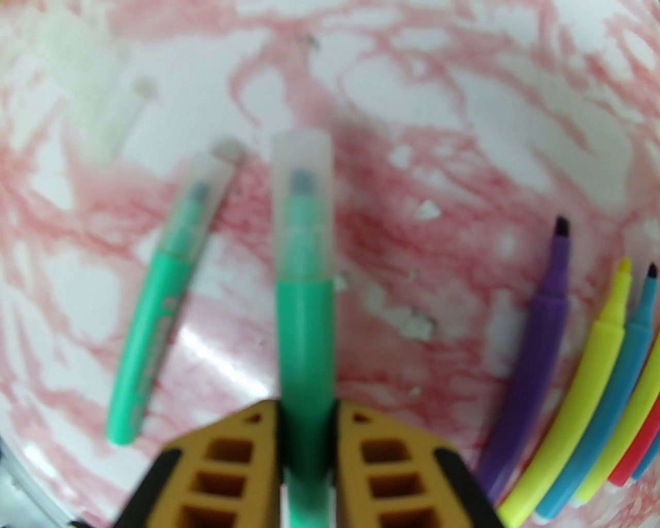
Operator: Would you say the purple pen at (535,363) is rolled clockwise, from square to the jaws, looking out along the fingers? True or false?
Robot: True
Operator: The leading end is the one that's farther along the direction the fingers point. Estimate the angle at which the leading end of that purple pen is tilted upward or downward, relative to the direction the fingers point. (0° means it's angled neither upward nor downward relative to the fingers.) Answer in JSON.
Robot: {"direction": "up", "degrees": 64}
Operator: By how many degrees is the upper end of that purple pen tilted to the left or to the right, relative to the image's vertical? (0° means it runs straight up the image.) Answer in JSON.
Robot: {"direction": "right", "degrees": 16}
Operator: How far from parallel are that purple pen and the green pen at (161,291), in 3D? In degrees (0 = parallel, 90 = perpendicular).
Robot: 17 deg
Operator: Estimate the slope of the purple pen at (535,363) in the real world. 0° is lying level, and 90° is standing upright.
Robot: 0 deg
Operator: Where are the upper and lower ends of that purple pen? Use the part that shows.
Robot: (560,216) and (479,500)
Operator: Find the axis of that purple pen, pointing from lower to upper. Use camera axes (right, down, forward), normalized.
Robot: x=0.14, y=-0.99, z=-0.06
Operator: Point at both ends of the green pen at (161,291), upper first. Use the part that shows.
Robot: (228,139) and (117,444)
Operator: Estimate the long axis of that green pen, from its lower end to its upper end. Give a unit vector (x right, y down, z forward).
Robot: x=0.42, y=-0.91, z=-0.04
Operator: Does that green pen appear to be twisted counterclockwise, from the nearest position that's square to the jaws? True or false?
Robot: False
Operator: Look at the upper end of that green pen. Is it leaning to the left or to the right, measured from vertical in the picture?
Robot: Right
